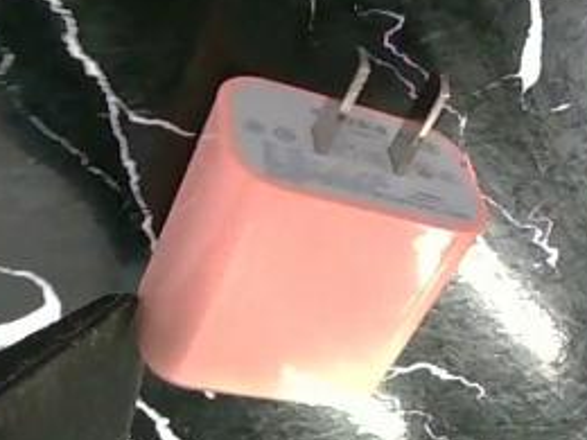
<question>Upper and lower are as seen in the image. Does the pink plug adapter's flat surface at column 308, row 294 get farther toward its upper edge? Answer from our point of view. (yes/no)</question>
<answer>no</answer>
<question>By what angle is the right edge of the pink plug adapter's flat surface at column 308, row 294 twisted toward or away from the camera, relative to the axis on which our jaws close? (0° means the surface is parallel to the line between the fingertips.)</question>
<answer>13 degrees away from the camera</answer>
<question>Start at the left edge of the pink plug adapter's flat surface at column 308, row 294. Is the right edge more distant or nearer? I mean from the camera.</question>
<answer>more distant</answer>
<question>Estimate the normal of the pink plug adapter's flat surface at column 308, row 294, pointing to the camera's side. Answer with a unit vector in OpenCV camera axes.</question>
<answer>x=0.12, y=0.60, z=-0.79</answer>
